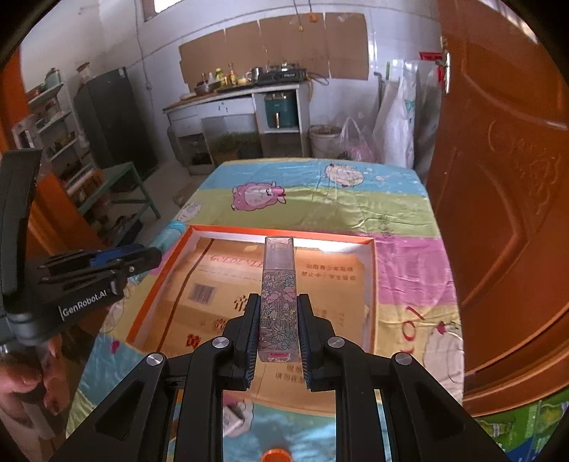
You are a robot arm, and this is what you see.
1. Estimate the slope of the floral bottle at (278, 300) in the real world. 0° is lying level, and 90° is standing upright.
0°.
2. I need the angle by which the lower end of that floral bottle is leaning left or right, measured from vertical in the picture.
0°.
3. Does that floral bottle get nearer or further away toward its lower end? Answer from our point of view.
Nearer.
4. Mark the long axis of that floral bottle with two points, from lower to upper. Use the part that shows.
(278, 362) and (279, 237)
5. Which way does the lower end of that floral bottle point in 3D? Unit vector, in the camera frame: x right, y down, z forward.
x=0.01, y=0.69, z=-0.72
